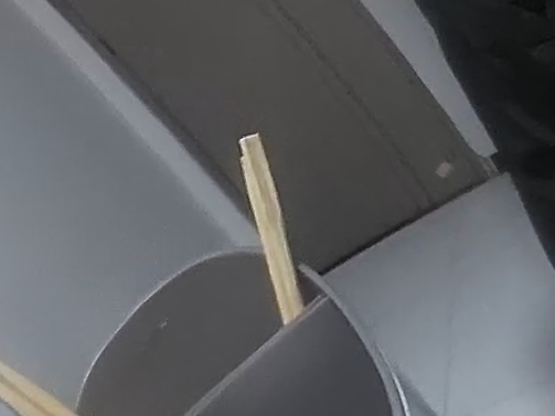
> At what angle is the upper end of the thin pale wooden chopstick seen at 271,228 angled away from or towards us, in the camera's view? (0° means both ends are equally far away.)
towards by 9 degrees
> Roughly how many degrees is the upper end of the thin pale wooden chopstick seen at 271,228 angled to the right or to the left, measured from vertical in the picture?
left by 14 degrees
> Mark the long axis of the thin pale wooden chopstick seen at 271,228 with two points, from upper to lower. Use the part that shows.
247,136 and 295,321
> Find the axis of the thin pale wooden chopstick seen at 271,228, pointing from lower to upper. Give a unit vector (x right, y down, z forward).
x=-0.24, y=-0.96, z=-0.13
